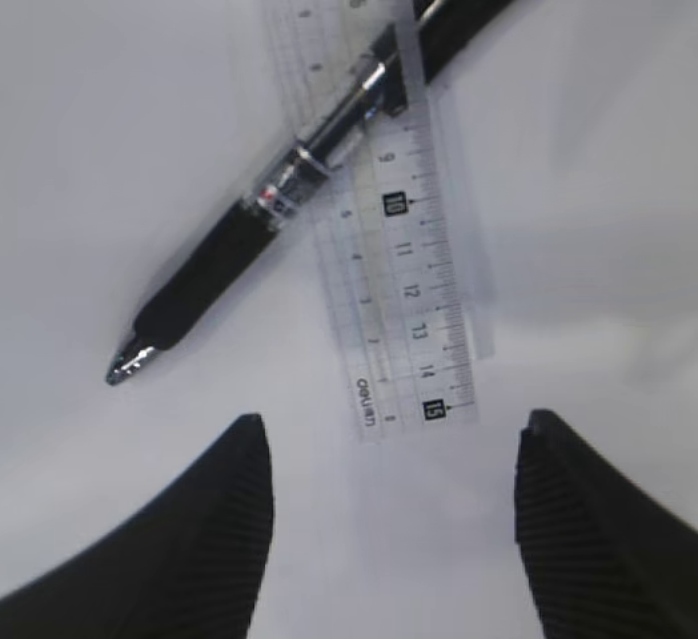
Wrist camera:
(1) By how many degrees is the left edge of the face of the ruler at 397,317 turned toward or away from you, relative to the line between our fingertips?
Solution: Away from me by 1 deg
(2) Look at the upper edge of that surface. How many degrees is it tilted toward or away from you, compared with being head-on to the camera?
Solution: Toward me by 12 deg
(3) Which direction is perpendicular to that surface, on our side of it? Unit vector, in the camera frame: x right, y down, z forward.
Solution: [-0.07, 0.21, -0.97]
